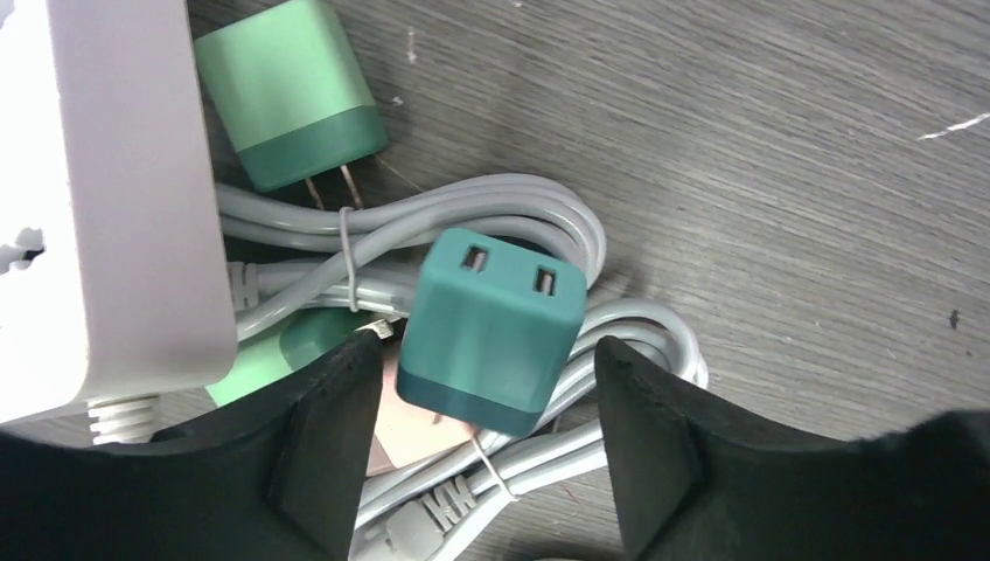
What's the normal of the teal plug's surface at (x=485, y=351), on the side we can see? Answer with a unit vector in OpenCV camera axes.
x=-0.08, y=0.32, z=-0.94

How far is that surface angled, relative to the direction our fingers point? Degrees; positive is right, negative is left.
-5

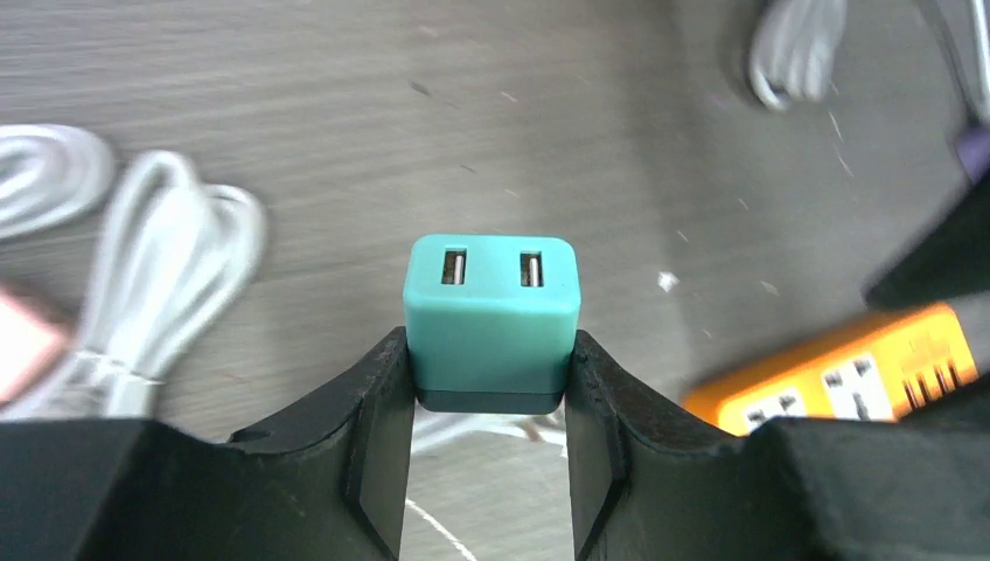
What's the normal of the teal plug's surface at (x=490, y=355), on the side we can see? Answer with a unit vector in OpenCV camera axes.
x=-0.02, y=0.58, z=-0.81

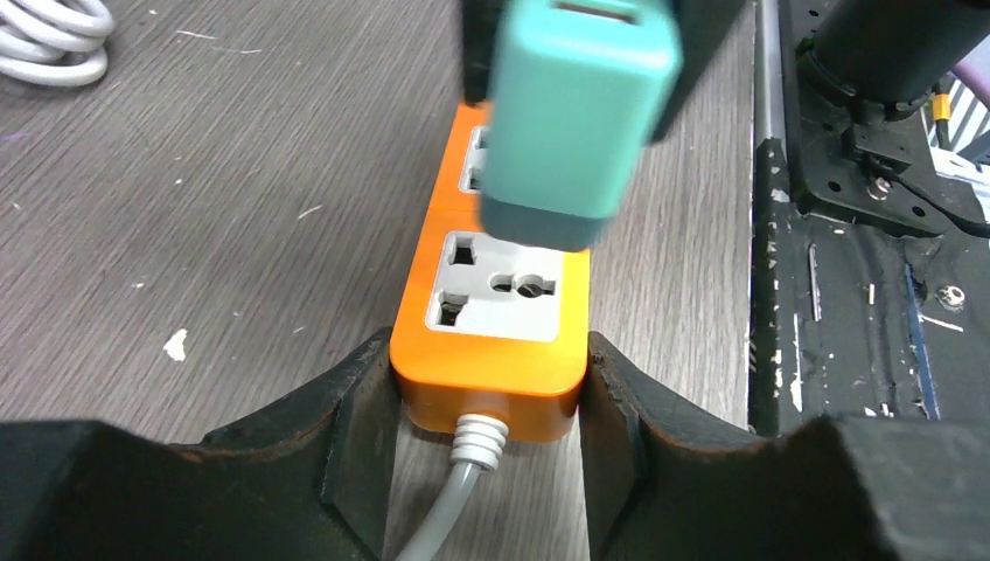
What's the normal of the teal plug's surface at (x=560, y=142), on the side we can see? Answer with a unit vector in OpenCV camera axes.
x=-0.11, y=0.80, z=-0.60

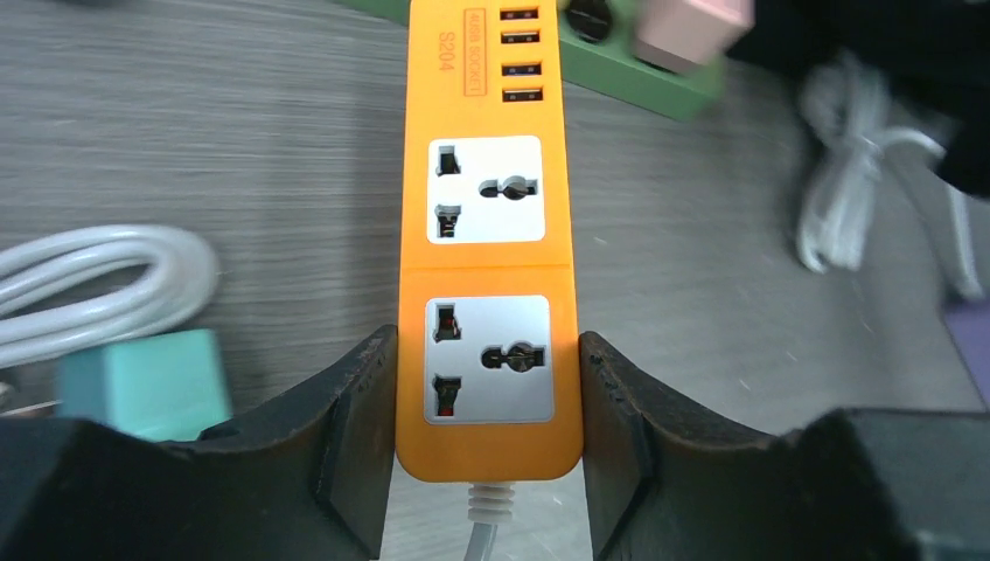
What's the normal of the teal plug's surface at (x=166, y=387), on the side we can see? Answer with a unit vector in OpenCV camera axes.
x=0.50, y=-0.27, z=-0.82

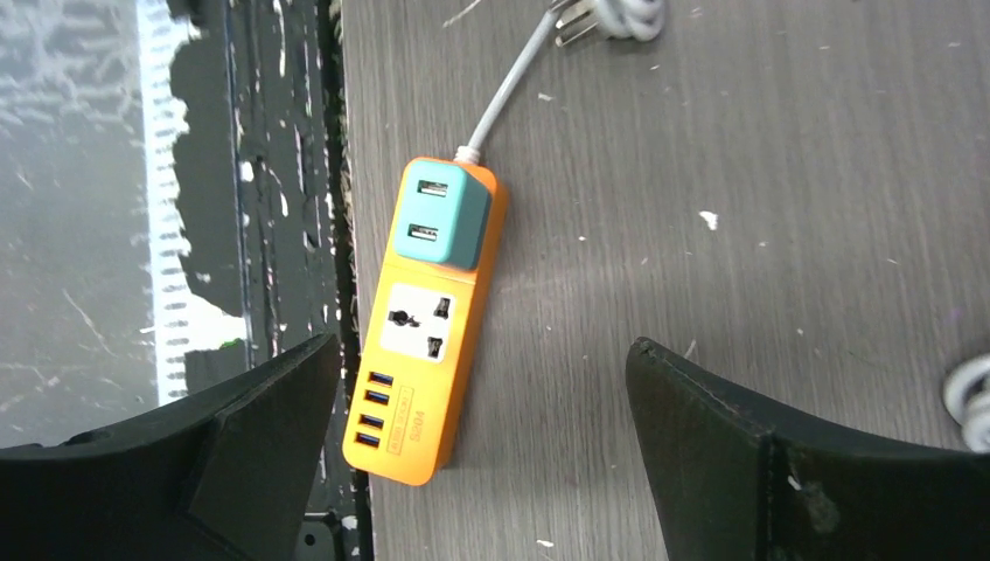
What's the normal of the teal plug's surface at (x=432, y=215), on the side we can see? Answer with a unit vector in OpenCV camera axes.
x=-0.25, y=-0.06, z=-0.97

